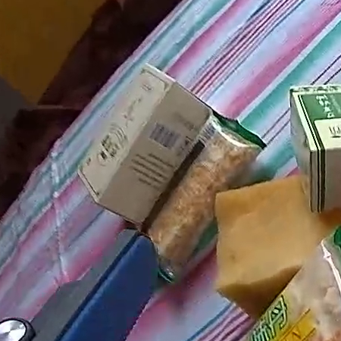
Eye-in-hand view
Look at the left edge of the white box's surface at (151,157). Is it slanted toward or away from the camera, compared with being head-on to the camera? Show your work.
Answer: Normal (right, down, forward): (0.34, 0.33, -0.88)
Result: toward
